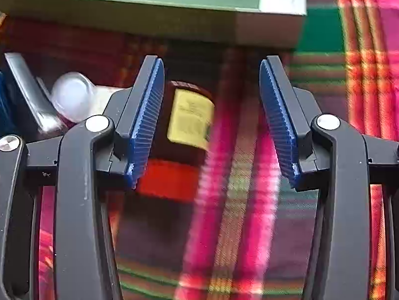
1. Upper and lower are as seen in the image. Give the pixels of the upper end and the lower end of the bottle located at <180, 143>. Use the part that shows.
<194, 84> and <166, 200>
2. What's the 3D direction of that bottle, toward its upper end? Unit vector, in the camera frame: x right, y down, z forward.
x=0.21, y=-0.97, z=0.09
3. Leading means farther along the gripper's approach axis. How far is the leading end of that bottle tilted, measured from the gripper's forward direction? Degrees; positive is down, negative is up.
-39
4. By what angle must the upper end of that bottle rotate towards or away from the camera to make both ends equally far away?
turn it 6° towards the camera
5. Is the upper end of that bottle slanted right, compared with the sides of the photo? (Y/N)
Y
